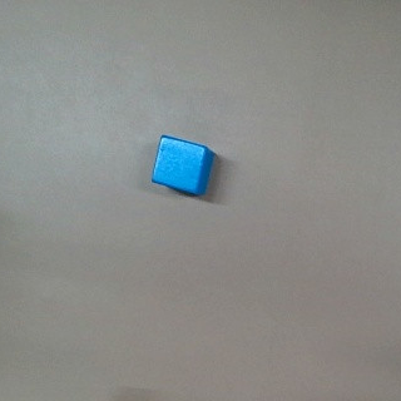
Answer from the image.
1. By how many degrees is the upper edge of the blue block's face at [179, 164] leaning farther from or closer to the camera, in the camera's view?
farther from the camera by 3°
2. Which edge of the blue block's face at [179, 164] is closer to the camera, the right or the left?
the right edge
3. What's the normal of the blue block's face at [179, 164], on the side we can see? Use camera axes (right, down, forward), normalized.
[-0.12, 0.01, -0.99]
